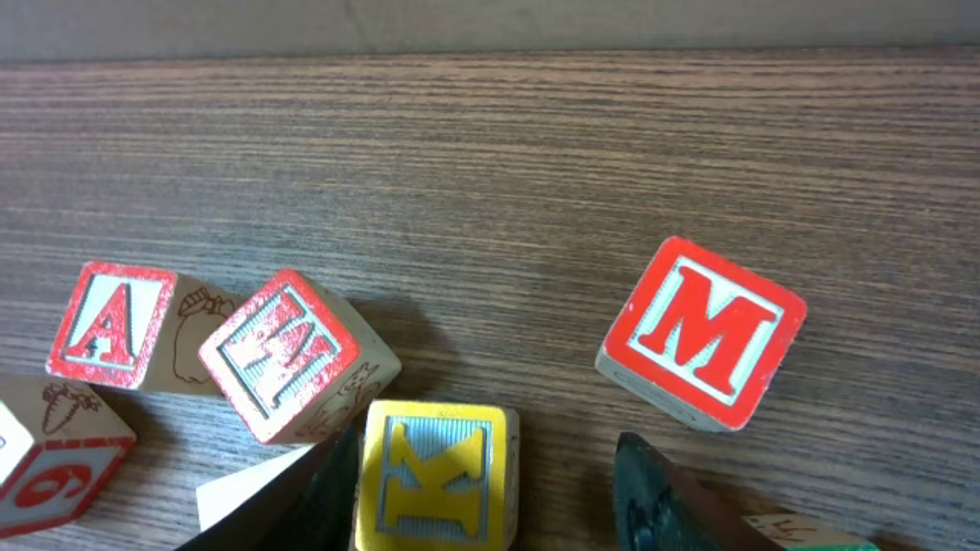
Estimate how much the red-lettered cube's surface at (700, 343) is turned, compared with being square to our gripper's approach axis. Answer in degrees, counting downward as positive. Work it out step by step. Normal (right, down, forward): (-0.18, -0.30, -0.94)
Fingers: (0.00, -0.42, 0.91)
Result: -42
